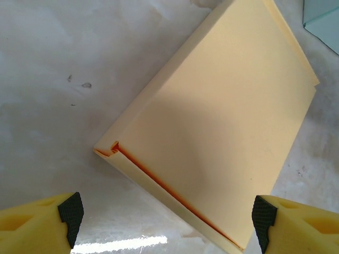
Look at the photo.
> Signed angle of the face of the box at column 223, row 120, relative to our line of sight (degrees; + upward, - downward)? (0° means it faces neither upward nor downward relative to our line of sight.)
6
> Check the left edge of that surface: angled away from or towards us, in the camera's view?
towards
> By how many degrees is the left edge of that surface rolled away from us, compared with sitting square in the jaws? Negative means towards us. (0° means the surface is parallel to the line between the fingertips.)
-30
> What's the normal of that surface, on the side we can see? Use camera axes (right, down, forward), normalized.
(0.51, -0.05, -0.86)
